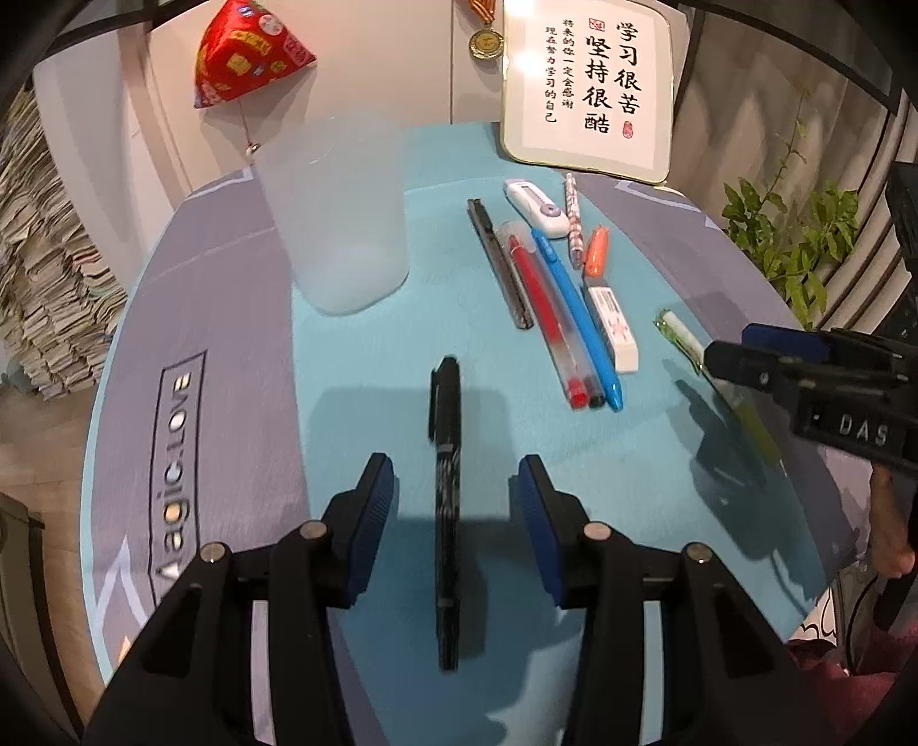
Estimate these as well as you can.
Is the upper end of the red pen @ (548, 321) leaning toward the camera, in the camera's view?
no

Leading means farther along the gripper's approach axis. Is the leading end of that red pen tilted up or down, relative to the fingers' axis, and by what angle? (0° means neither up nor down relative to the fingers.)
45° up

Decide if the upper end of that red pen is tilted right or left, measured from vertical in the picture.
left

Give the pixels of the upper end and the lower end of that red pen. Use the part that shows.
(512, 234) and (579, 409)

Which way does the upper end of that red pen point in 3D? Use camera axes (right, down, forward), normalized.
x=-0.16, y=-0.85, z=0.50

